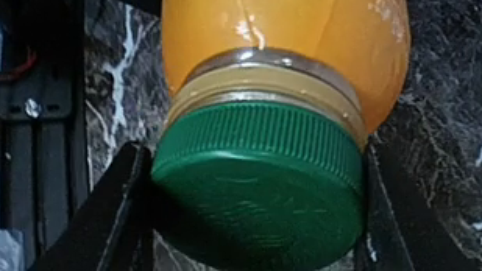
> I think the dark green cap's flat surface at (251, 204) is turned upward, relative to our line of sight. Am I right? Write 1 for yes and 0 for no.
0
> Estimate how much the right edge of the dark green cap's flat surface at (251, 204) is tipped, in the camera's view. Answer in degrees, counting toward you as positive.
11
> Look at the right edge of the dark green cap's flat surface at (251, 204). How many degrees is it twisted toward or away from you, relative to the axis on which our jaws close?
7 degrees toward me
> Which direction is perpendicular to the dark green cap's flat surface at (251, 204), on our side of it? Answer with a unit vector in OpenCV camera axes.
(-0.14, 0.66, -0.74)
